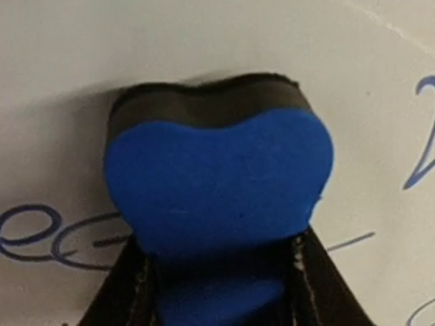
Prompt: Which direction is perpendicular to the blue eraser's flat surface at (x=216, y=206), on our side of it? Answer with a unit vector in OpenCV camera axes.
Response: [0.14, 0.48, -0.87]

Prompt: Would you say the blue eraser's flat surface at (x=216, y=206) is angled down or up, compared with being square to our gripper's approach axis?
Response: Up

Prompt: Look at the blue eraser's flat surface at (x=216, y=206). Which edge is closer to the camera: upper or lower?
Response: Upper

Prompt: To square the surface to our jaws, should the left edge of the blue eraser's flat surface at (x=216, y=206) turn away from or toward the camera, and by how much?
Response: Turn it 8 deg away from the camera

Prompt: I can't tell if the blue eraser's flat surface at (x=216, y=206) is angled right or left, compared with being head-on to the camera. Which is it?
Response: Right

